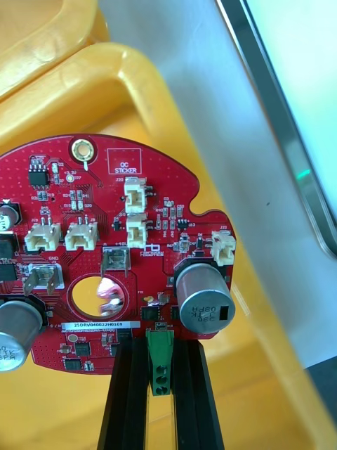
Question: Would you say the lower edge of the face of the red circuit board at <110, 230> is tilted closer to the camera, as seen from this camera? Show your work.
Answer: Normal (right, down, forward): (0.08, 0.37, -0.93)
Result: Nope.

